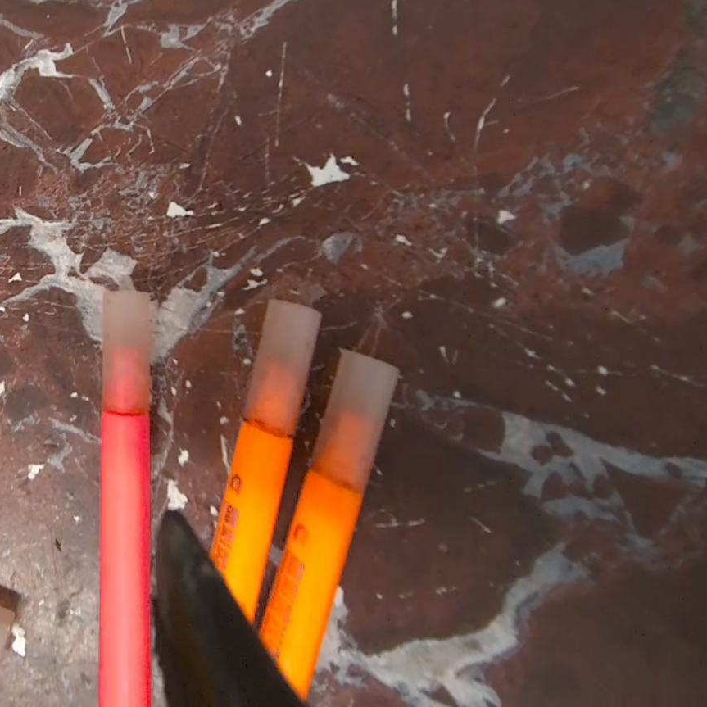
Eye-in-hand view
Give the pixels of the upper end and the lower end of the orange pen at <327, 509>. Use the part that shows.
<371, 358> and <277, 680>

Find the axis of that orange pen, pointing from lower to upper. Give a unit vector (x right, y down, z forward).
(0.31, -0.95, 0.09)

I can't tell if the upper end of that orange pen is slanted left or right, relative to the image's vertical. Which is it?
right

